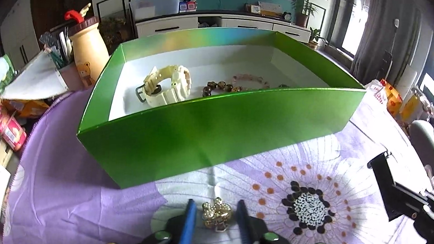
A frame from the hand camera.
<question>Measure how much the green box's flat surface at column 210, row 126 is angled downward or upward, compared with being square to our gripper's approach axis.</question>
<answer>Down by 42 deg.</answer>
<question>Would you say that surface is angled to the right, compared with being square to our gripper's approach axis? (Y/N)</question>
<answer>Y</answer>
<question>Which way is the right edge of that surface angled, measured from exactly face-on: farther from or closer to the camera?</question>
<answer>Farther.</answer>
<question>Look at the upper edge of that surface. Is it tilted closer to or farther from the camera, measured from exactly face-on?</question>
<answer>Closer.</answer>
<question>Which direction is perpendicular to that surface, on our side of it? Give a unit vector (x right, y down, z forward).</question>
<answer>x=0.31, y=0.67, z=-0.67</answer>
